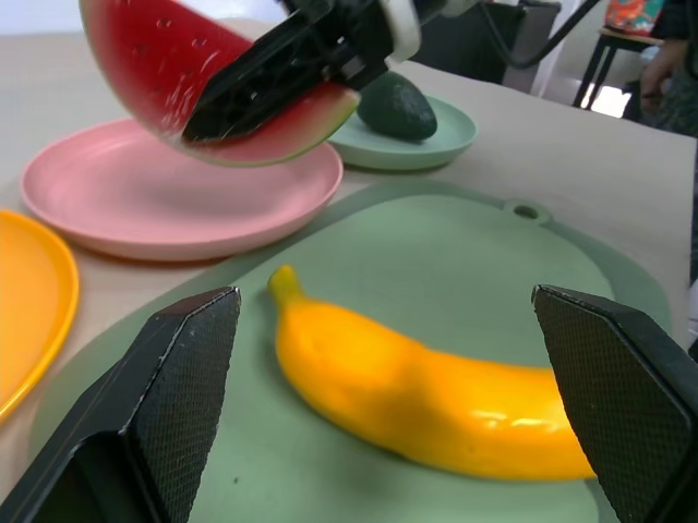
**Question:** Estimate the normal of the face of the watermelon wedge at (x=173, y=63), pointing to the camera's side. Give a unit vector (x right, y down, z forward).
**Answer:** [-0.07, 0.26, -0.96]

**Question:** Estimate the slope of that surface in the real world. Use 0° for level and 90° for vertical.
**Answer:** 70 degrees.

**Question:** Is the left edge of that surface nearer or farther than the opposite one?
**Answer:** Farther.

